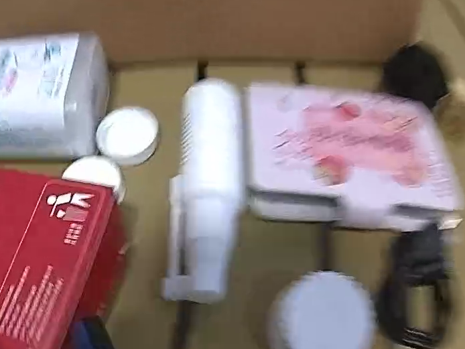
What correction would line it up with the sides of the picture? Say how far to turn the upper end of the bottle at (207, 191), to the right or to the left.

turn it left by 5°

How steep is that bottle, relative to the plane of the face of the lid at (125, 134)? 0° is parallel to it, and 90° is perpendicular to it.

2°

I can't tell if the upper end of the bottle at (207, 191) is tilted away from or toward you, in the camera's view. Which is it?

away

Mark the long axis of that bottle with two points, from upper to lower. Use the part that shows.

(212, 79) and (191, 303)

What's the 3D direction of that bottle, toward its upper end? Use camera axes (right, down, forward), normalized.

[0.06, -0.87, 0.49]

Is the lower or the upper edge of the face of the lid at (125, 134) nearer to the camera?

lower

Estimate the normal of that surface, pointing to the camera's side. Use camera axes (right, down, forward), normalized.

[0.11, -0.52, -0.85]

